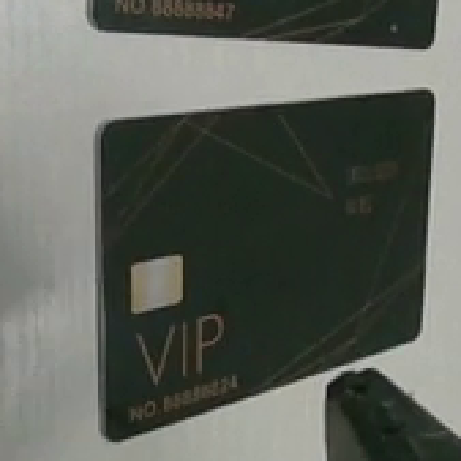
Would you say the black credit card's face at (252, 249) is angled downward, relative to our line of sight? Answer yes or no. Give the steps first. Normal (right, down, forward): (0.69, 0.17, -0.71)
Result: yes
